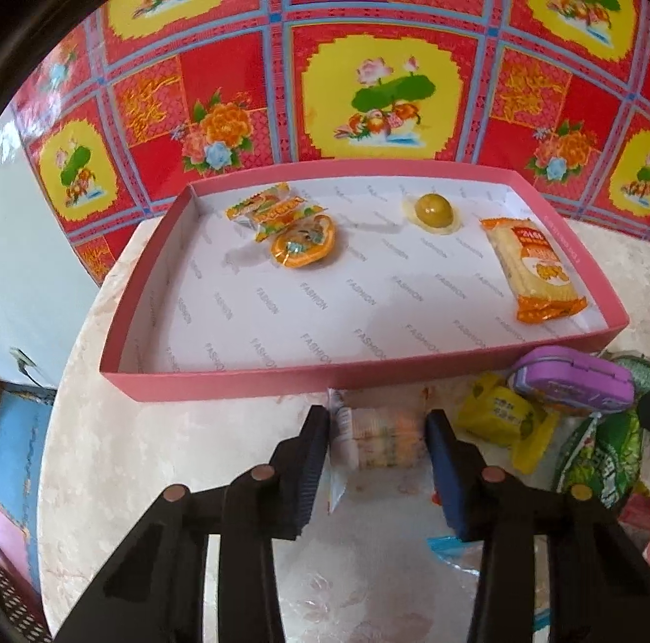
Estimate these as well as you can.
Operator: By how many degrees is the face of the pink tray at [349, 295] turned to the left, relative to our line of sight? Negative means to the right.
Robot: 1
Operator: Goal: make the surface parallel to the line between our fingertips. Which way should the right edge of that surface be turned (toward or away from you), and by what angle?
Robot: Turn it toward me by 2 deg
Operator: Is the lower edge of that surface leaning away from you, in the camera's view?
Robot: No
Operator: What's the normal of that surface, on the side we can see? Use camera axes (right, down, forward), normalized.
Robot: (-0.08, -0.58, -0.81)
